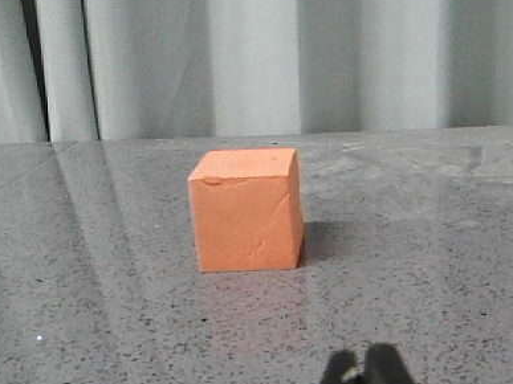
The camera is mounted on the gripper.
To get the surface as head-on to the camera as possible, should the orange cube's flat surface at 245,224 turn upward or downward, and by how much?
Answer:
turn it upward by 20 degrees
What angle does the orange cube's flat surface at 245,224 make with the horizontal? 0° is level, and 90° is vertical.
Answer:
88 degrees
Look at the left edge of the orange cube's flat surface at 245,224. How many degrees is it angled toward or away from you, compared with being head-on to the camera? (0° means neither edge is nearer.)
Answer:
away from me by 9 degrees
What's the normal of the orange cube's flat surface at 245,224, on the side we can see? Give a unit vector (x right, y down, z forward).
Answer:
x=-0.13, y=0.30, z=-0.95
